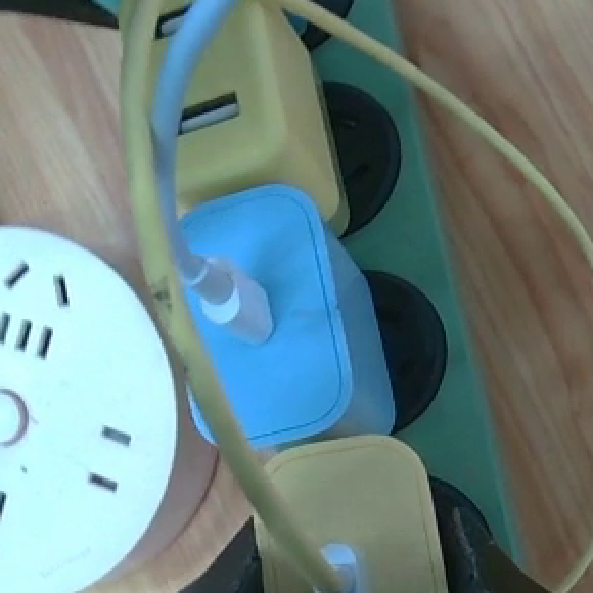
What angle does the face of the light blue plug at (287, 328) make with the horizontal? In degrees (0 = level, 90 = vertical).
9 deg
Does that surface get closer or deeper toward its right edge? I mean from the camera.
closer
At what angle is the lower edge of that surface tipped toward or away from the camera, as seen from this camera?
12 deg toward
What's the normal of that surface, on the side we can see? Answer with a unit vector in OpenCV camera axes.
[-0.16, -0.24, -0.96]
